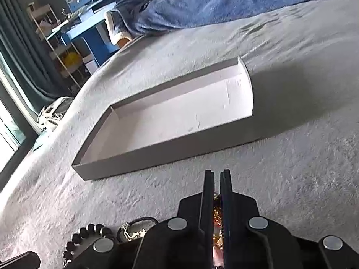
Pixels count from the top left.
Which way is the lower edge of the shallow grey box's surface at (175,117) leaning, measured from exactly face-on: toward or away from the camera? toward the camera
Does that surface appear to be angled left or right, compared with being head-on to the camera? left
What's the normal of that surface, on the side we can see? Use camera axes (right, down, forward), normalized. x=-0.44, y=-0.71, z=-0.55
